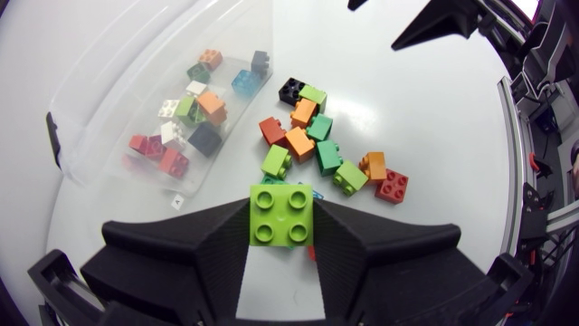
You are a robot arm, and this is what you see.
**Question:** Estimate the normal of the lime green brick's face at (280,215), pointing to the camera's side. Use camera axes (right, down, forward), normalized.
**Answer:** x=0.05, y=-0.31, z=-0.95

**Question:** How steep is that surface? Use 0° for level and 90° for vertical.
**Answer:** 7°

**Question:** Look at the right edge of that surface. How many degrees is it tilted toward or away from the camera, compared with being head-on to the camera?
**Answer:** away from the camera by 1°

